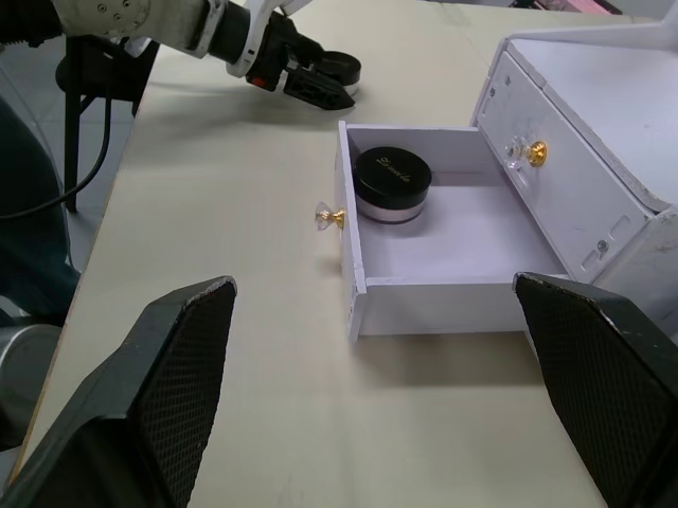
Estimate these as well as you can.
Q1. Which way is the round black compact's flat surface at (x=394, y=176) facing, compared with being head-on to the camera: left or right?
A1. Right.

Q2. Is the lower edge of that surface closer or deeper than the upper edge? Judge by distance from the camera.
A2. Closer.

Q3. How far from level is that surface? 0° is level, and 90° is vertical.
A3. 3 degrees.

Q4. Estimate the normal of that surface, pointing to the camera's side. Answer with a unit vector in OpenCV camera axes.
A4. [0.10, -0.61, -0.79]

